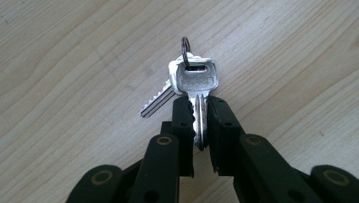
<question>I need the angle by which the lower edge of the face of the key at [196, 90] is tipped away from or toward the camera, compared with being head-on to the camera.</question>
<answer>Toward by 11°</answer>
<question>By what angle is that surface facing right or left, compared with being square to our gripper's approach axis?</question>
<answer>Left by 4°</answer>
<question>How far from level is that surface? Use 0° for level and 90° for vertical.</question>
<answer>4°</answer>
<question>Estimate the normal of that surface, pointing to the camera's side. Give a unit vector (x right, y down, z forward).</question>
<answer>[-0.06, -0.14, -0.99]</answer>
